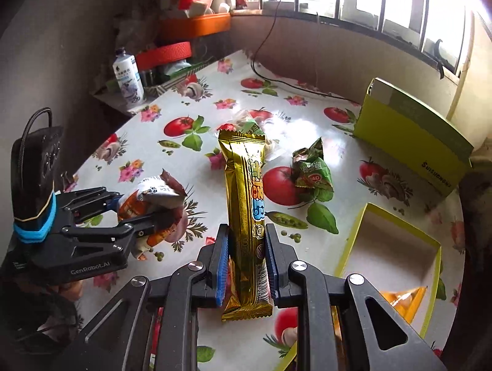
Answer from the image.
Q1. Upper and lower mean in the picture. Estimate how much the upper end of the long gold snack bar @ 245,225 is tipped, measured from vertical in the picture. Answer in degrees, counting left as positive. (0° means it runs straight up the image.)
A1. 3

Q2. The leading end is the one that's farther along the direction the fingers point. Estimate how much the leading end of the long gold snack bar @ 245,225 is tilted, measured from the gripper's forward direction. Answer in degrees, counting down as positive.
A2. -59

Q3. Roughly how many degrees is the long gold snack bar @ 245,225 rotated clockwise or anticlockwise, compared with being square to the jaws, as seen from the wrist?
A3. 3° anticlockwise

